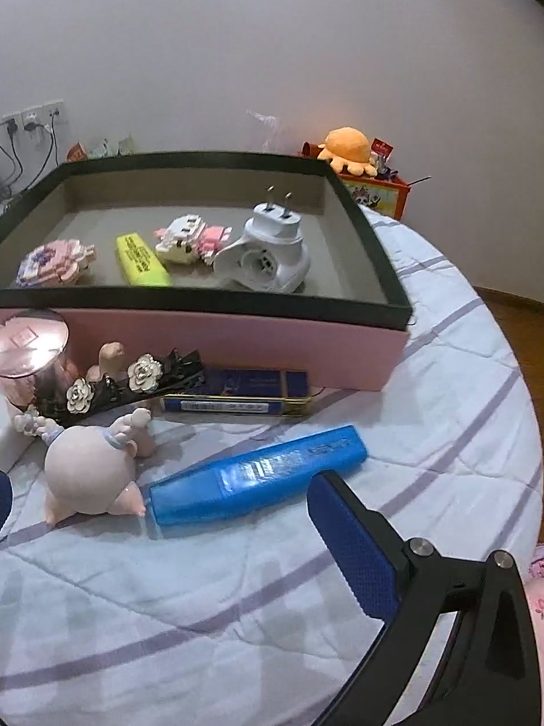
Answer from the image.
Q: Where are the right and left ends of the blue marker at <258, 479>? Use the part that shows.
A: <362, 438> and <151, 511>
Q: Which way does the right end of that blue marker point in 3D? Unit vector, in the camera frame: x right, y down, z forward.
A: x=0.89, y=-0.24, z=0.39
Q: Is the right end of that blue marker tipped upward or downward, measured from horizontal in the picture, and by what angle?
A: Up by 19 degrees
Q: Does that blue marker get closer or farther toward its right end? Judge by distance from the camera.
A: Farther
